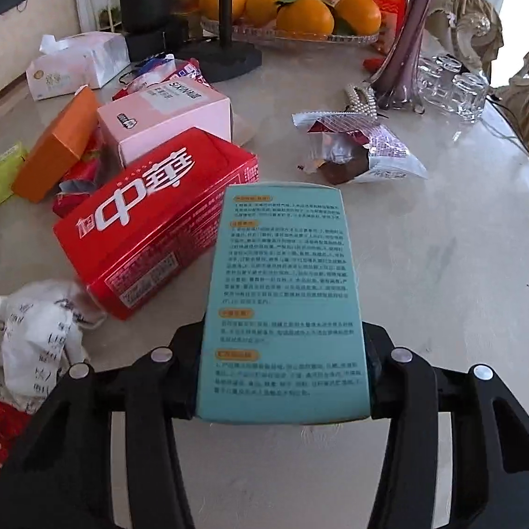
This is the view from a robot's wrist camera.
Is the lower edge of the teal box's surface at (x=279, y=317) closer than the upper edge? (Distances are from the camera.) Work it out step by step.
Normal (right, down, forward): (-0.03, -0.54, -0.84)
Result: Yes

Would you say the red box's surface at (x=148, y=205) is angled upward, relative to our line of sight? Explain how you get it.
Normal (right, down, forward): (0.06, -0.49, -0.87)
Result: Yes

